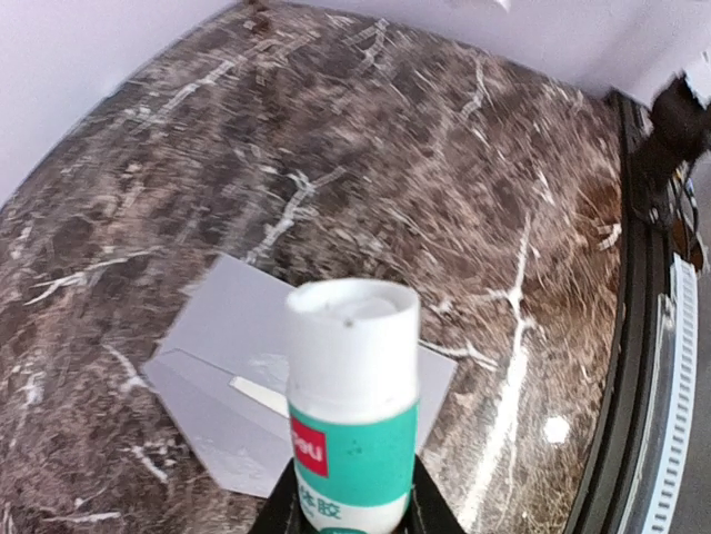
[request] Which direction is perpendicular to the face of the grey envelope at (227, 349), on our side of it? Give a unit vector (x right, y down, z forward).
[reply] (0.04, -0.47, -0.88)
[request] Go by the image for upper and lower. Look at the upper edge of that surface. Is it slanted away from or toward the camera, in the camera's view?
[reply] Away
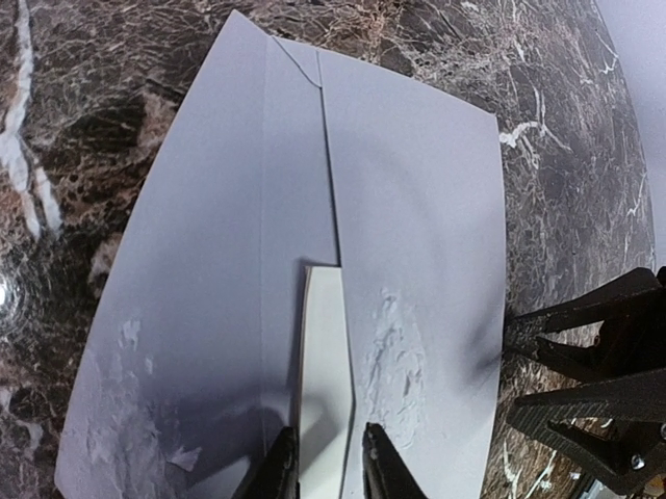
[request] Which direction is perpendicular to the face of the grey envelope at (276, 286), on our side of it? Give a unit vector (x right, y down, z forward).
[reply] (0.51, -0.03, -0.86)
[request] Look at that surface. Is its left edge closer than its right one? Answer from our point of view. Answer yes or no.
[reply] Yes
